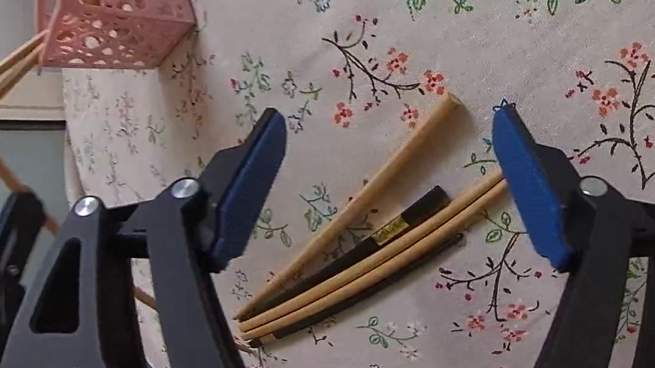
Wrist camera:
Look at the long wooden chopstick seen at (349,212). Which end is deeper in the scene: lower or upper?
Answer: lower
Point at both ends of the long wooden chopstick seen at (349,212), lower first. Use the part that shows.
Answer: (237,317) and (453,96)
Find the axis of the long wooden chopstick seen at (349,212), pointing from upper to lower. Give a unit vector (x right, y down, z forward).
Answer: (-0.51, 0.61, 0.61)
